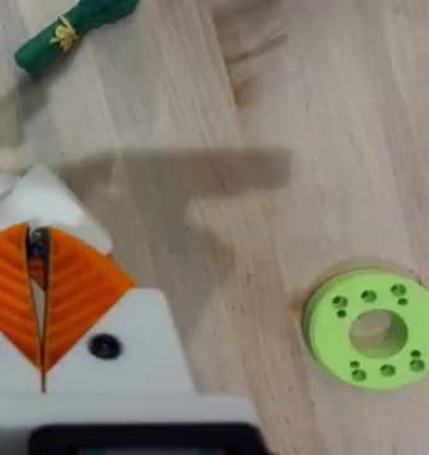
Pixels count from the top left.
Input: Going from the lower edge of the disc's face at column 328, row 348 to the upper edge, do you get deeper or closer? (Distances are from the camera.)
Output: Closer
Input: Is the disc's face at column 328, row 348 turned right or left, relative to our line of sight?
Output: Right
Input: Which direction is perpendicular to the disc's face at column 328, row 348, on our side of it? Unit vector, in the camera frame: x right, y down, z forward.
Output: (0.18, 0.13, -0.98)
